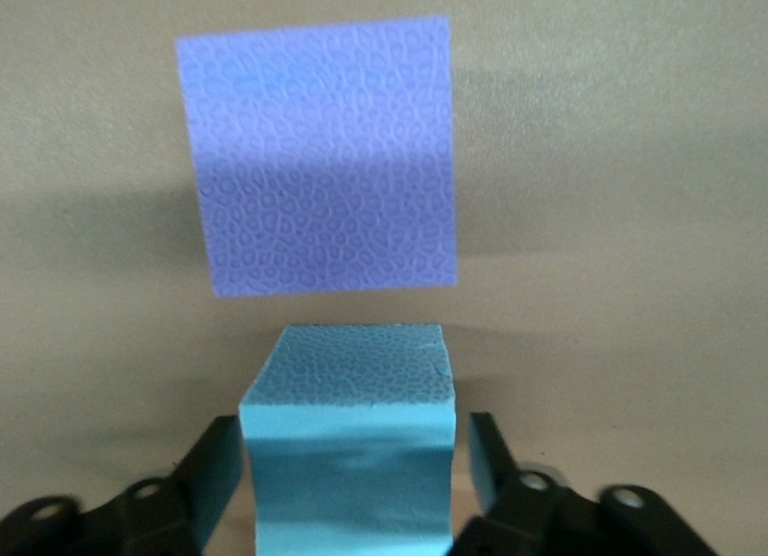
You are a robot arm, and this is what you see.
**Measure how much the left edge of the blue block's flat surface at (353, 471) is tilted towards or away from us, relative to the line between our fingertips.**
1 degree away

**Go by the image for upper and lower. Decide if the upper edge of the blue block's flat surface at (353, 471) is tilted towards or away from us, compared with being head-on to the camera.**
towards

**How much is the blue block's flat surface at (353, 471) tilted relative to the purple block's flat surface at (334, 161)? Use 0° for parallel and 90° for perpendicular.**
2 degrees

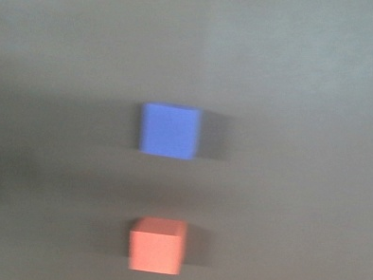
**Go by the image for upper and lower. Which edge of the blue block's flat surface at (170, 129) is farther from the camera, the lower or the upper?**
lower

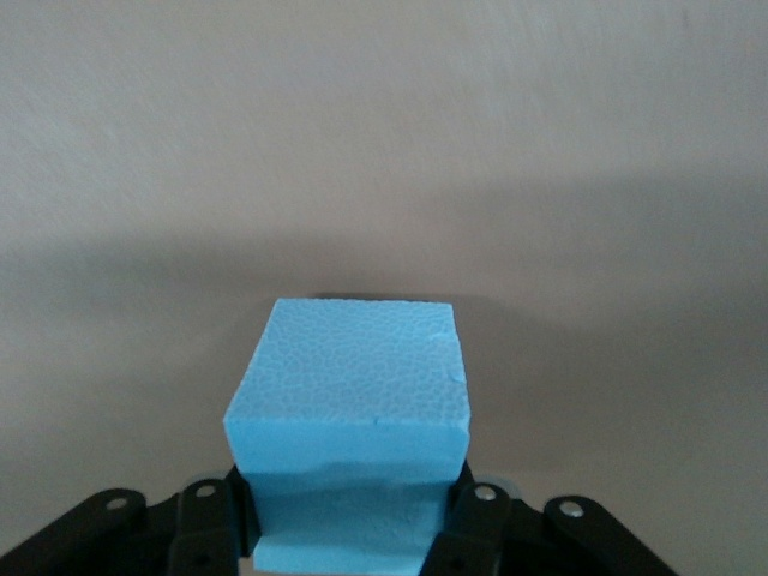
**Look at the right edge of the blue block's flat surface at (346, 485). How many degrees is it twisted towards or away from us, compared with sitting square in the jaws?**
0 degrees

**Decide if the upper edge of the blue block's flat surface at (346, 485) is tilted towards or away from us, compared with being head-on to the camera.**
towards

